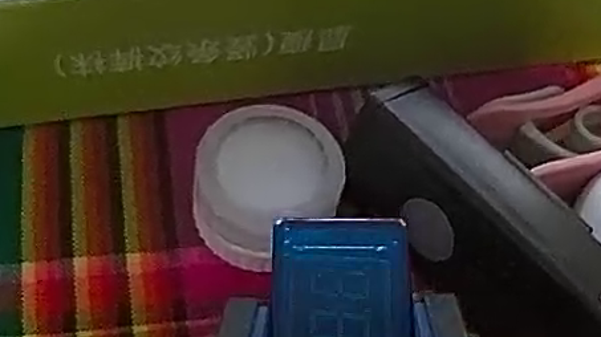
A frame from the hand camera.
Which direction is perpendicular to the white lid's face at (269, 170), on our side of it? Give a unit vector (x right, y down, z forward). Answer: [0.08, -0.57, -0.82]
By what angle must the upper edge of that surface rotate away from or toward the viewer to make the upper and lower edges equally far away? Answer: turn it toward the viewer by 35 deg
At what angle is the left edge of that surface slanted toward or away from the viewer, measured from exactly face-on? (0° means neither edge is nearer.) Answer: toward the viewer by 3 deg
